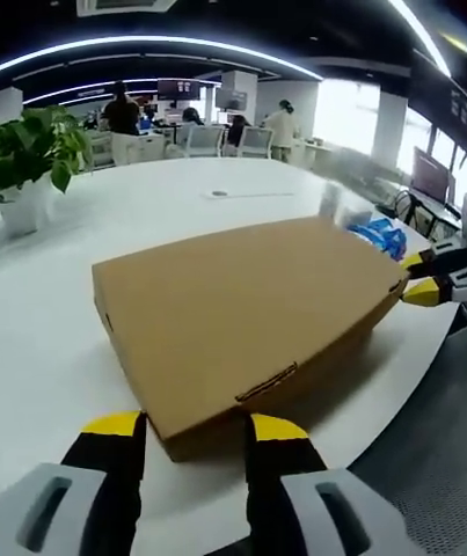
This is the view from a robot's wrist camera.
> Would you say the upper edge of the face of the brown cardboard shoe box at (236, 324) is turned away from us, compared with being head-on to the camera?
Yes.
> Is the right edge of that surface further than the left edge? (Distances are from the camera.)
Yes.
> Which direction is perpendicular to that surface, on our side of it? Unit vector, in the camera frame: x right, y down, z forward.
x=0.10, y=-0.80, z=-0.59
